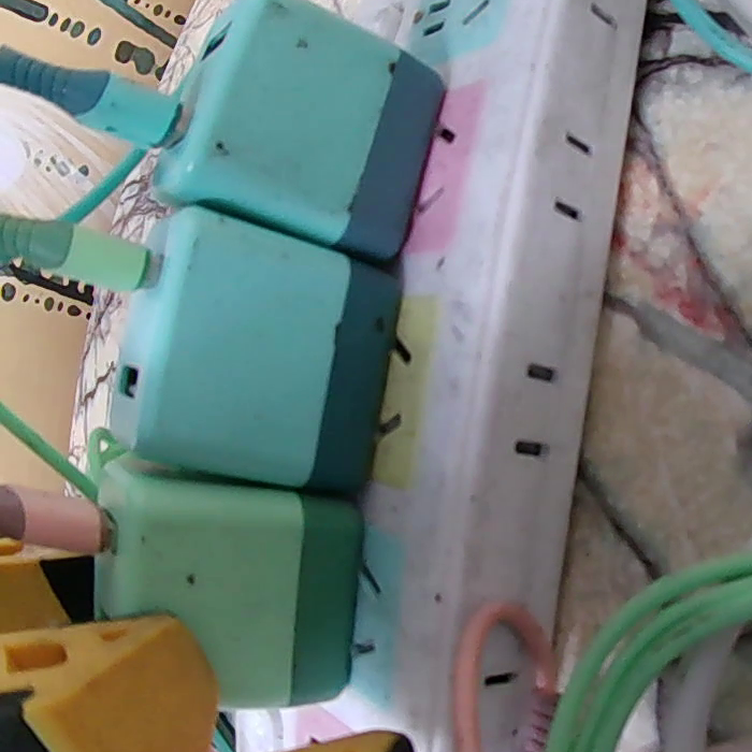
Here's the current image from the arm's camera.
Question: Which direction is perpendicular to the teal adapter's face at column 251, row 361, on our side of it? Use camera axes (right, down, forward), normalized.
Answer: (0.48, 0.07, -0.87)

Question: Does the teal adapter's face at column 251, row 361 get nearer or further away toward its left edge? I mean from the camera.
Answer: Nearer.

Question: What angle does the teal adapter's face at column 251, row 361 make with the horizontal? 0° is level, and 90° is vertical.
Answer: 84°.

